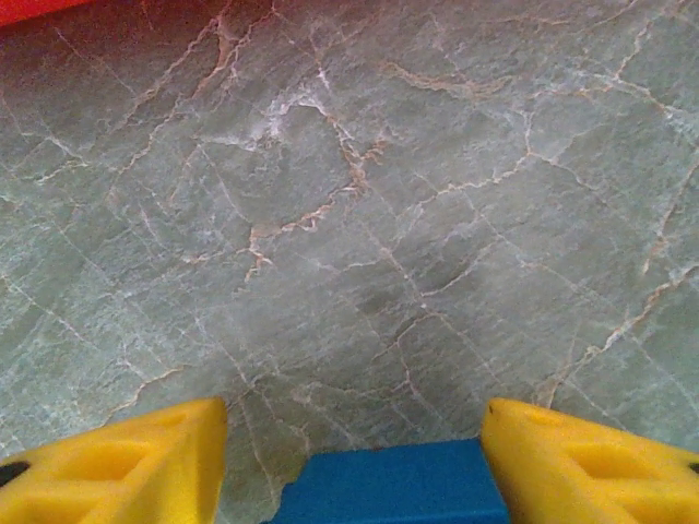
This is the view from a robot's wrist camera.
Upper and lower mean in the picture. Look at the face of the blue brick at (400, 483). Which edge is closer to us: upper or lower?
the lower edge
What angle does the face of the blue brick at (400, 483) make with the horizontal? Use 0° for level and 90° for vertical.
90 degrees
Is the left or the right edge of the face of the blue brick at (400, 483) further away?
the left edge
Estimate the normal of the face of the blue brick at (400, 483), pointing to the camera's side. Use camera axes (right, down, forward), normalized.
(-0.12, -0.99, 0.08)
